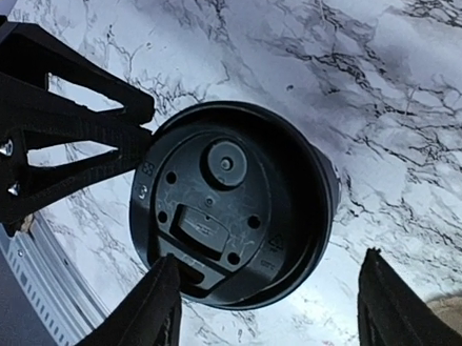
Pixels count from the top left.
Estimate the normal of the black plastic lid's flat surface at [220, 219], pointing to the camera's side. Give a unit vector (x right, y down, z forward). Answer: (-0.44, 0.05, -0.90)
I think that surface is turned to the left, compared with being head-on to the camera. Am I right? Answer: yes
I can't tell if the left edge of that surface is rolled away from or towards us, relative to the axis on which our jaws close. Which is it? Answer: away
